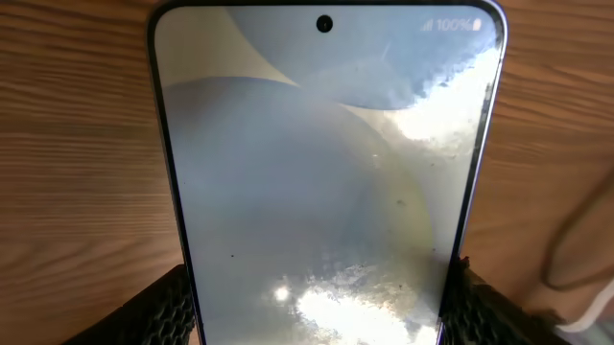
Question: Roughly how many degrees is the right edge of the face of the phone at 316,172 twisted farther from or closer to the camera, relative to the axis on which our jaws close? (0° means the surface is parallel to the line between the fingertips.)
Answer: 1° closer to the camera

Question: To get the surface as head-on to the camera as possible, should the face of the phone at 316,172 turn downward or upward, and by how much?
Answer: turn it 21° upward

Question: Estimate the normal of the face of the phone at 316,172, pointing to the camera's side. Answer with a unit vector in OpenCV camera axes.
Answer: (-0.02, 0.36, -0.93)

